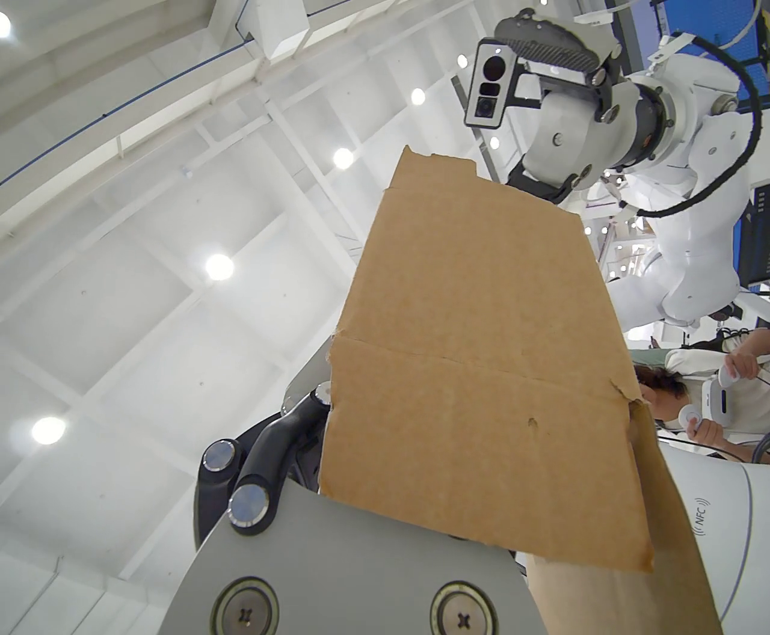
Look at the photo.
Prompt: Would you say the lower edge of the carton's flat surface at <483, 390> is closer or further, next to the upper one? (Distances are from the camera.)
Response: closer

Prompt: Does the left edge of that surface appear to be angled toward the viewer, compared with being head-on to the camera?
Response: yes

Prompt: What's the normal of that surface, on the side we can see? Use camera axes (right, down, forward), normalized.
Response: (0.10, -0.55, -0.83)

